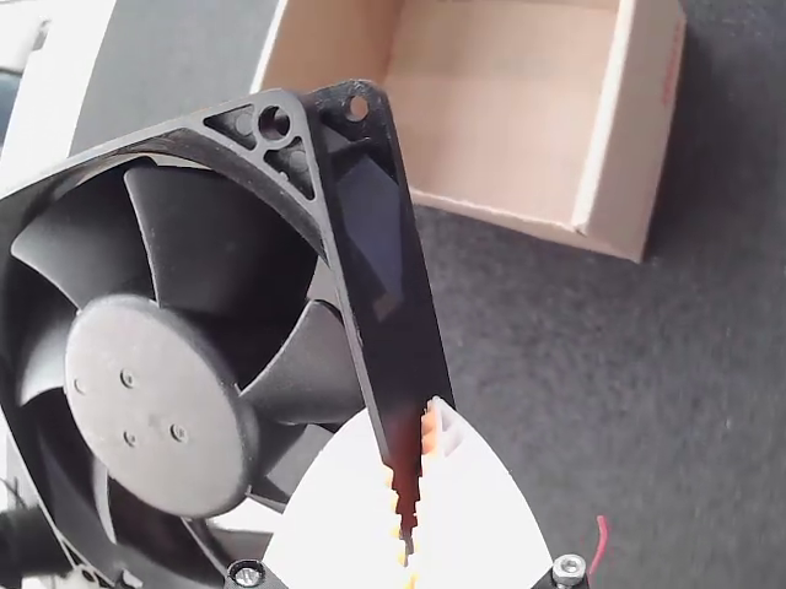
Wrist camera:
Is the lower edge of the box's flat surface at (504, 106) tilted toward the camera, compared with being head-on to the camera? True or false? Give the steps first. Normal (right, down, forward): x=-0.56, y=-0.07, z=-0.83
Result: true
